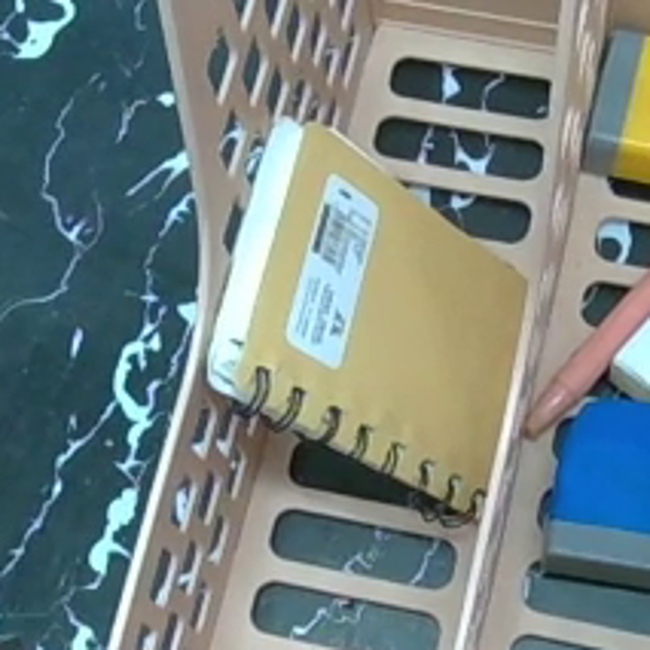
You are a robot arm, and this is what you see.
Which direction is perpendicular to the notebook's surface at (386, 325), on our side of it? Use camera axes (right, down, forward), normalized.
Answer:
x=0.64, y=-0.14, z=-0.76
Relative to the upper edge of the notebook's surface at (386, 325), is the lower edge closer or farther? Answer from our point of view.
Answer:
Closer
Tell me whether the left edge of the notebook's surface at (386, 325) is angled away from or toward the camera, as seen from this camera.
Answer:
Toward the camera
